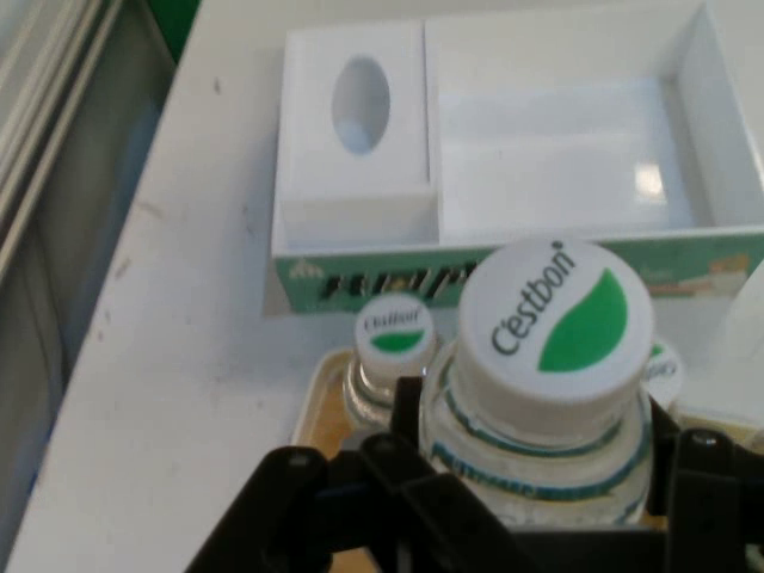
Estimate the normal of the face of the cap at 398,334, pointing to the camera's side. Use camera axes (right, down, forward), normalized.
(-0.10, -0.48, -0.87)

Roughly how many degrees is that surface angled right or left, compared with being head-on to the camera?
Left by 5°.

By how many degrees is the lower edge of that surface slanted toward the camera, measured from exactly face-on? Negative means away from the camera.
25

